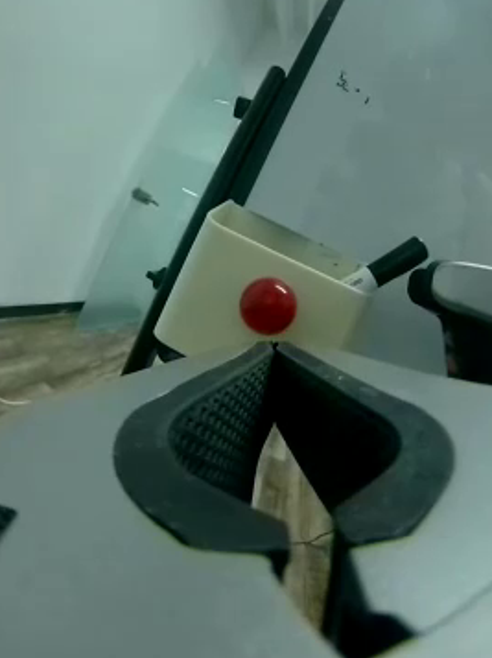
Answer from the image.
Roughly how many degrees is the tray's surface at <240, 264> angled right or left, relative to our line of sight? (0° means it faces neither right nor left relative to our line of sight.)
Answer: Left by 8°
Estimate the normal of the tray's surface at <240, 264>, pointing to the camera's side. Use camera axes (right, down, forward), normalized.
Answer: [-0.12, 0.26, -0.96]
